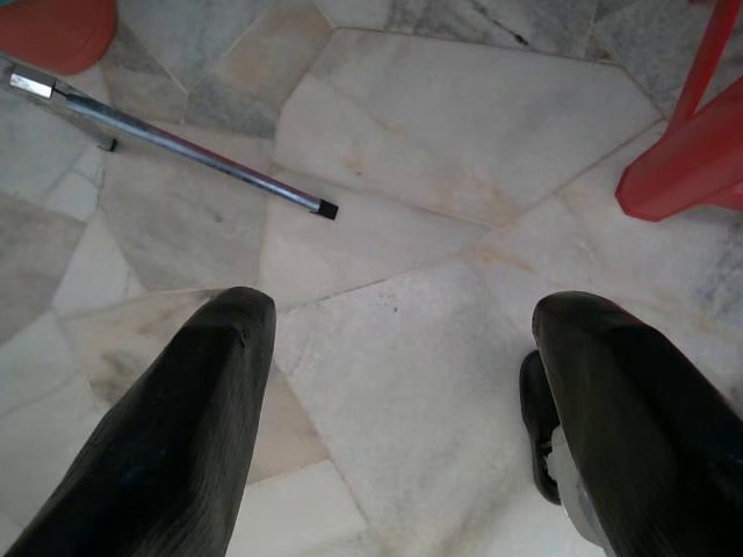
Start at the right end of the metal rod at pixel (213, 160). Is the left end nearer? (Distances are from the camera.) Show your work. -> Ends: left (59, 95); right (337, 212)
Axis, right to left (right, down, forward): [-0.70, -0.23, -0.67]
Result: yes
